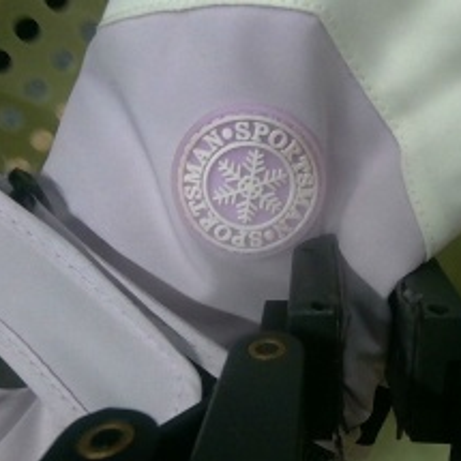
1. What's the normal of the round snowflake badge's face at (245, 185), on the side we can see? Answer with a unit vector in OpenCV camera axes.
(-0.17, 0.13, -0.98)
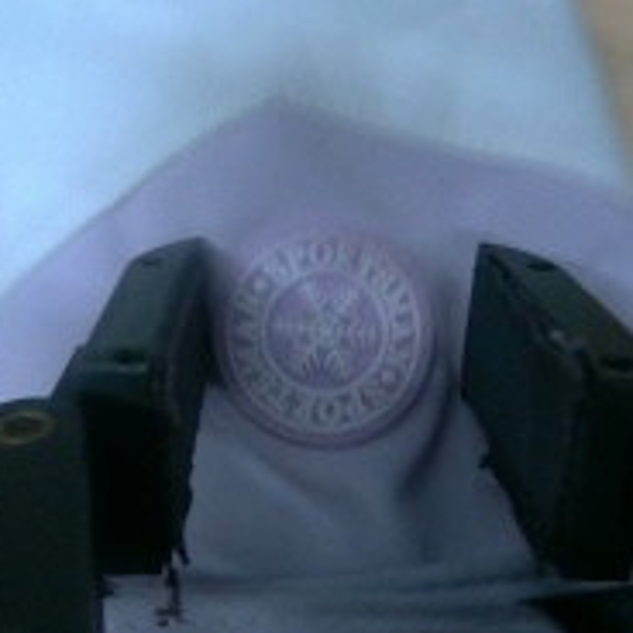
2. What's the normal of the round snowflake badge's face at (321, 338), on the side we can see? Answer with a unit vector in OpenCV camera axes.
(0.02, -0.12, -0.99)
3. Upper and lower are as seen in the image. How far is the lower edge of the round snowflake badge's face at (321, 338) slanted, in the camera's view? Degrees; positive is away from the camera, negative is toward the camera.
-5
